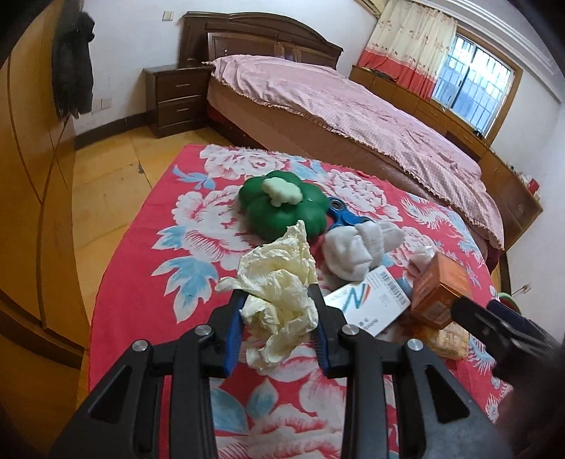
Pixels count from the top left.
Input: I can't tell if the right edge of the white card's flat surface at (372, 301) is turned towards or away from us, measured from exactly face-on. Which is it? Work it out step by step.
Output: Normal (right, down, forward): [0.24, -0.65, -0.72]
Result: Away
